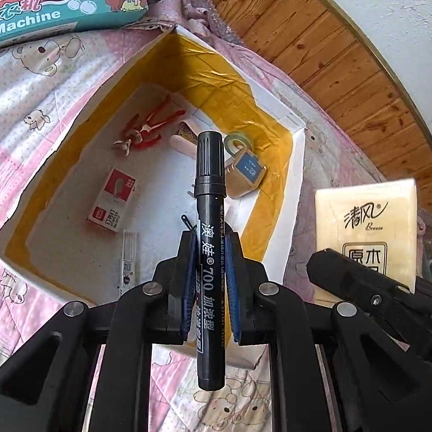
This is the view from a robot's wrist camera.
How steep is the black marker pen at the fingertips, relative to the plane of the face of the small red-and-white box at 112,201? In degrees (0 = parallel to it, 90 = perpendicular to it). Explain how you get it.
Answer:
Ends: upper 210,131; lower 211,390
Axis, lower to upper (right, down, forward): [-0.01, -0.99, 0.16]
Other normal: [0.53, -0.21, -0.82]
Result: 4 degrees
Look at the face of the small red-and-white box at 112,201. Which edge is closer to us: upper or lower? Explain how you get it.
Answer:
Normal (right, down, forward): [0.53, -0.21, -0.82]
Result: lower
